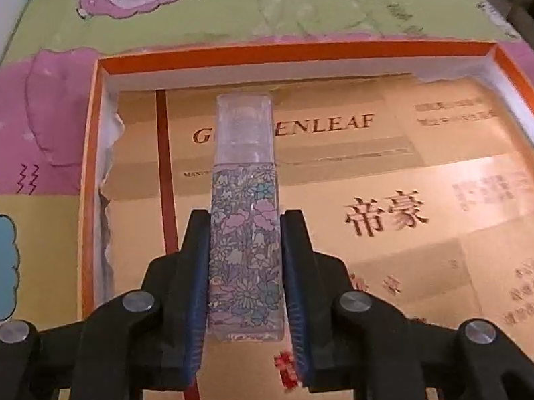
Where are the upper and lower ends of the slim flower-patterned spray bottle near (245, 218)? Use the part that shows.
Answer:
(246, 93) and (244, 342)
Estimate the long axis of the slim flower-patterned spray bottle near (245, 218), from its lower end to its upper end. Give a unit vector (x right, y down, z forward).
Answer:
(-0.02, -0.92, 0.39)
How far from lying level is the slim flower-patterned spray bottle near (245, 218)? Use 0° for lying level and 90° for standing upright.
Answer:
9°.
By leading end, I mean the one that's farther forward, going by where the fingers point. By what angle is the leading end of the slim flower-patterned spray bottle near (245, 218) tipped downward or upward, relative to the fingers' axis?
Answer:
40° upward.
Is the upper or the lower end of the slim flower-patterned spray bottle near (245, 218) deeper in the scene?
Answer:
The upper end.
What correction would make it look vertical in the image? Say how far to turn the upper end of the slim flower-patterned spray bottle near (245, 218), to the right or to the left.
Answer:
0°.
